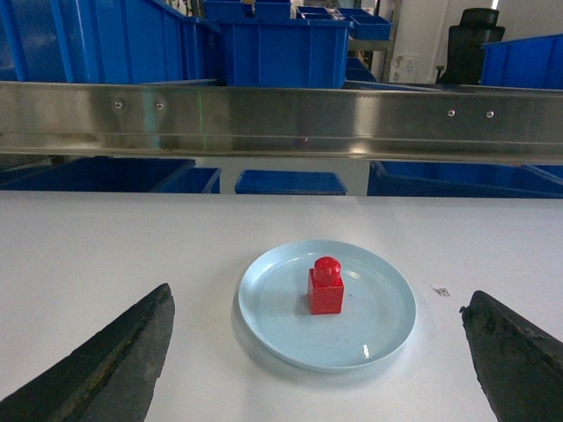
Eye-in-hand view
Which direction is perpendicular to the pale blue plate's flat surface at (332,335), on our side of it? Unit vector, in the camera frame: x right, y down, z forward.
x=-0.02, y=-0.86, z=-0.52
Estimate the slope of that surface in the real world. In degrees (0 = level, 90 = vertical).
3°
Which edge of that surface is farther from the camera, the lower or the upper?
upper
